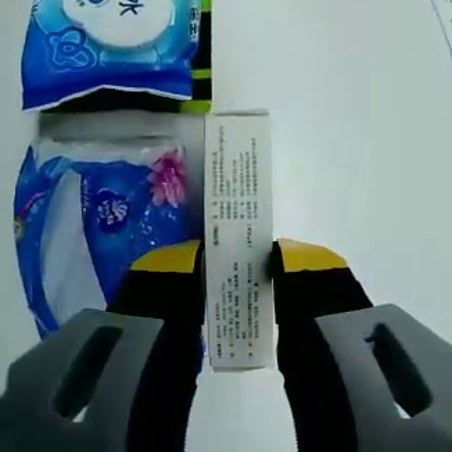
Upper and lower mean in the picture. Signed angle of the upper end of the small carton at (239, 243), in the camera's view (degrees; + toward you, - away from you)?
-7
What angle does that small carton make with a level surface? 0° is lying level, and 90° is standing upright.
16 degrees.
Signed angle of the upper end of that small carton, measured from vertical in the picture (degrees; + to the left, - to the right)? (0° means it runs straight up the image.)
3
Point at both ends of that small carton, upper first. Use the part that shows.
(232, 113) and (247, 369)
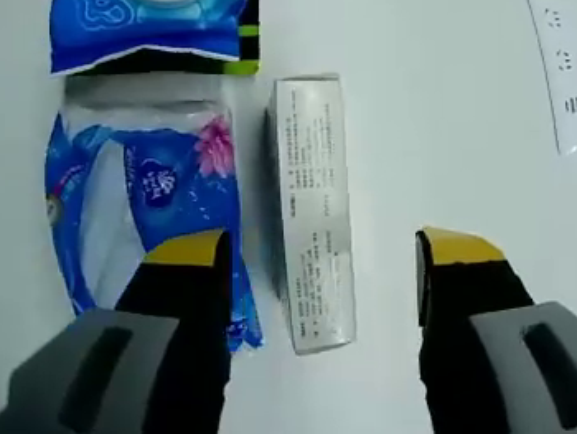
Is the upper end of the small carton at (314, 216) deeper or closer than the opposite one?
Closer.
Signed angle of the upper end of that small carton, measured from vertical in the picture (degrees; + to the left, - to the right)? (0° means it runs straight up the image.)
5
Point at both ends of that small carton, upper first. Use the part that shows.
(303, 77) and (327, 352)
